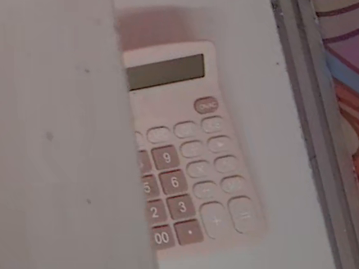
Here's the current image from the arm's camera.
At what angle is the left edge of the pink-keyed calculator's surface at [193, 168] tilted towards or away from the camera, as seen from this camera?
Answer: Towards the camera by 35 degrees.
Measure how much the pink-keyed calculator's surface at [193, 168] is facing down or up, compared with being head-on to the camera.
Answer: Up by 3 degrees.
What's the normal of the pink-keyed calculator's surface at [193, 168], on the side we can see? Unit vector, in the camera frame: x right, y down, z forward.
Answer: [0.56, -0.09, -0.82]
